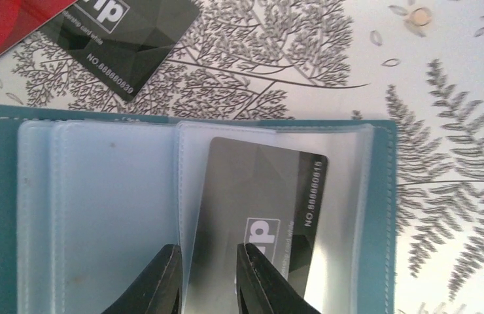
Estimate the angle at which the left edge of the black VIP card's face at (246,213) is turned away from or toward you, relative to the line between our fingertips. toward by 20 deg
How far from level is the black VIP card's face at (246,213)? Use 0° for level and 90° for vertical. 23 deg
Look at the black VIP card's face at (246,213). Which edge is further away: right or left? right
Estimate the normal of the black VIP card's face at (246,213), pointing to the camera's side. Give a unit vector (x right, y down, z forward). [0.42, 0.04, -0.91]
